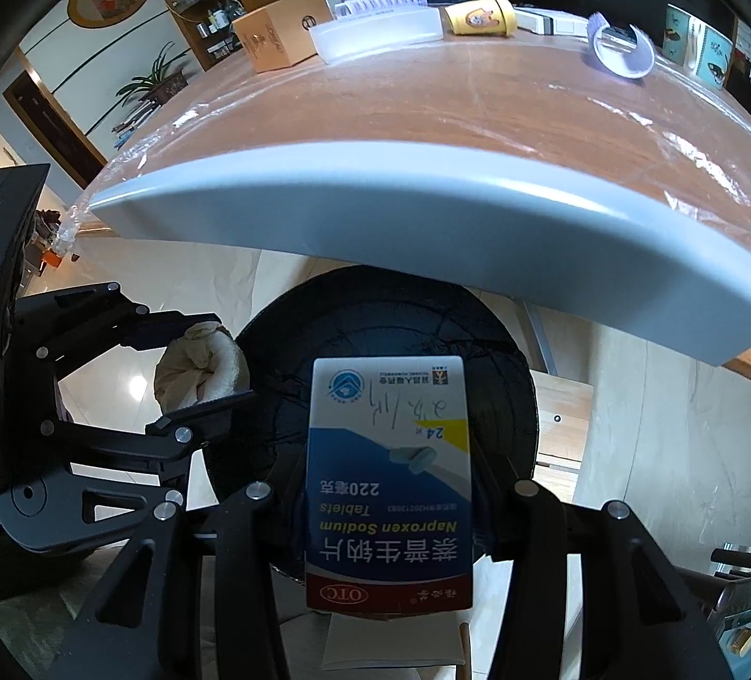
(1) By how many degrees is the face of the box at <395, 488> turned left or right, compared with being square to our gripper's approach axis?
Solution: left by 3°
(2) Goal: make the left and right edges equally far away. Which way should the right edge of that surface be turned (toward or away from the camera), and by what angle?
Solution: turn it away from the camera by 2°
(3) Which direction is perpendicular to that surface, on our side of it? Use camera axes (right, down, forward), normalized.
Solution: (-0.08, -0.46, -0.88)
